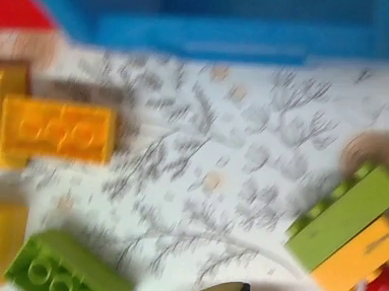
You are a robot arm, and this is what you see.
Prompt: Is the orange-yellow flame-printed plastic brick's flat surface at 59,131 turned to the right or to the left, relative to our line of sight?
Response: To the left

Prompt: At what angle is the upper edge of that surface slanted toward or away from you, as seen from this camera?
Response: Toward me by 3°

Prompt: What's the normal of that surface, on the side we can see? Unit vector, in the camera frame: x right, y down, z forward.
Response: [-0.40, 0.07, -0.92]

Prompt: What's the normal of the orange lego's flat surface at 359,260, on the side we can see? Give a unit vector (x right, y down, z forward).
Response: [-0.38, 0.06, -0.92]

